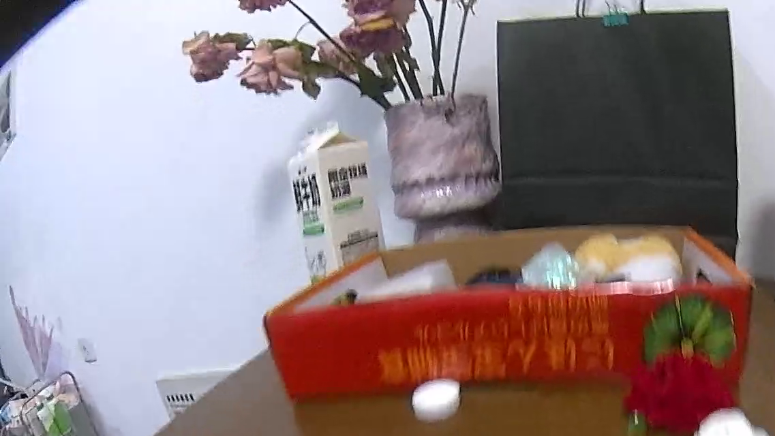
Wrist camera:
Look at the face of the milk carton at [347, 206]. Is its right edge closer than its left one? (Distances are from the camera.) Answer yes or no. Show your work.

Normal (right, down, forward): [0.58, -0.06, -0.81]
Result: No

